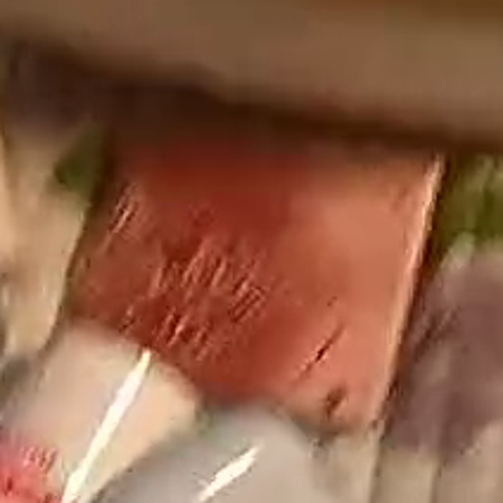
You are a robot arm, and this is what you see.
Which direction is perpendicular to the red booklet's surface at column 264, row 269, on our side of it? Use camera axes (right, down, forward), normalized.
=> (-0.11, -0.27, -0.96)
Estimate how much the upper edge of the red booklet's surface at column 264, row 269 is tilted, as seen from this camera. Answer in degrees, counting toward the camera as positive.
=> -15
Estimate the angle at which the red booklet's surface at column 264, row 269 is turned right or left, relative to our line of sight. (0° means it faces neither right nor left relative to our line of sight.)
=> left by 6°
